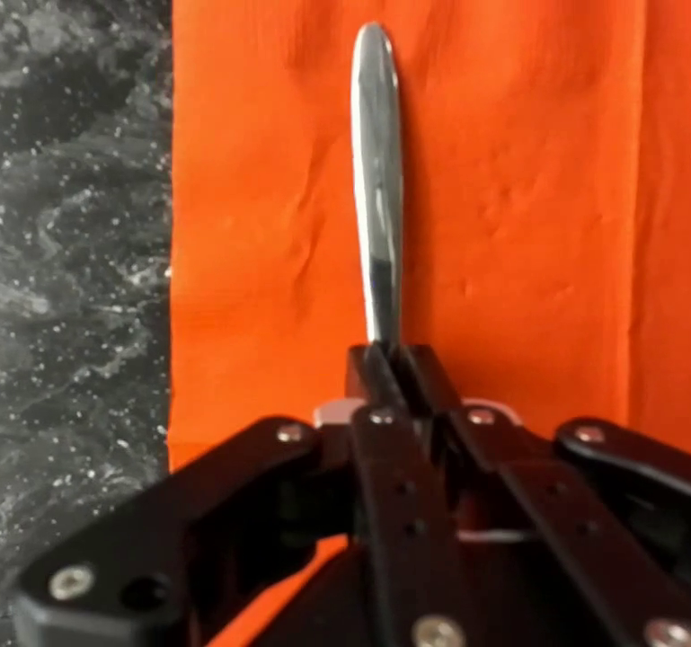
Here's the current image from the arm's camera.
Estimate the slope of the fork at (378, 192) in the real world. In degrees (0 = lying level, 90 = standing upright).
3°.
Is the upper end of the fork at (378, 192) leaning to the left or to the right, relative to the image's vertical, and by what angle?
2° to the left.
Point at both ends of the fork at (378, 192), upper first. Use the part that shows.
(371, 22) and (385, 346)
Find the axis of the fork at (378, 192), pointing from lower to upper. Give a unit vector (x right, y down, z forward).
(-0.04, -1.00, -0.03)
